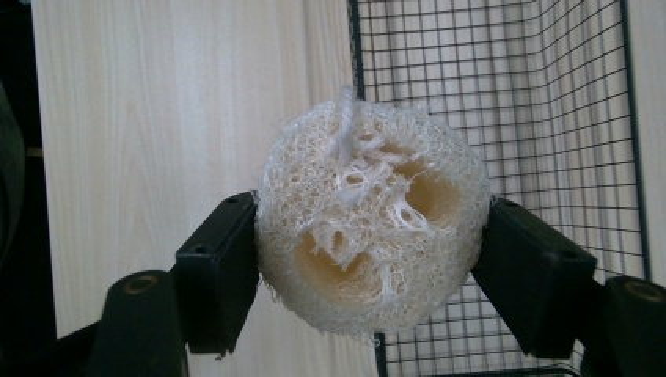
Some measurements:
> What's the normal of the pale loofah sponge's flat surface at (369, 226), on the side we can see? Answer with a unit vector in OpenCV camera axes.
x=0.02, y=0.24, z=-0.97
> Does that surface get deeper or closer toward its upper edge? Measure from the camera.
closer
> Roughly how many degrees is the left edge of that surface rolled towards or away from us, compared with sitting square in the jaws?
1° towards
